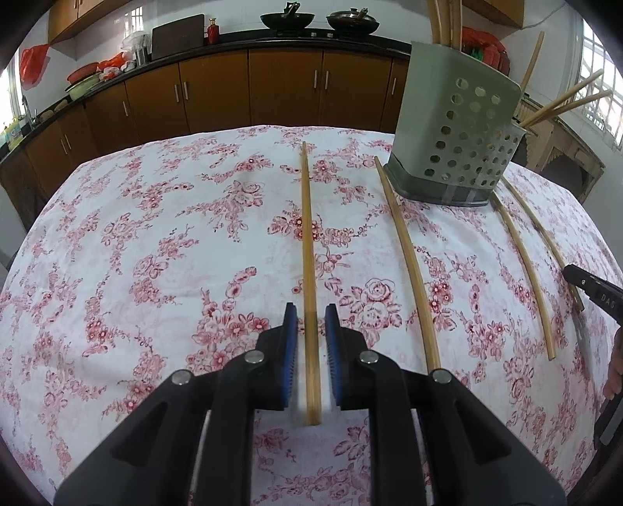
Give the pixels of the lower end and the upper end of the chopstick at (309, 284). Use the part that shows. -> (314, 425) and (304, 142)
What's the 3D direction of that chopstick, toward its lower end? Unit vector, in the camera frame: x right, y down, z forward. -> (0.04, 0.77, -0.63)
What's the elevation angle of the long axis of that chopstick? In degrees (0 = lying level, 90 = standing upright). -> 0 deg
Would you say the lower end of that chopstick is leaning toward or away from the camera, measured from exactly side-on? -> Toward
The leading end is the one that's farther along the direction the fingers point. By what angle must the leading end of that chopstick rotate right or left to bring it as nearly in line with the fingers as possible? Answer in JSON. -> {"turn": "right", "degrees": 2}
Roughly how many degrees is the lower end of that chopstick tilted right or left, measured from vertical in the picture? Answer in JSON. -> {"direction": "right", "degrees": 2}
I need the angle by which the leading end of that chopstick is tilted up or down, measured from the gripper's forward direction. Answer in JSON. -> {"direction": "up", "degrees": 36}
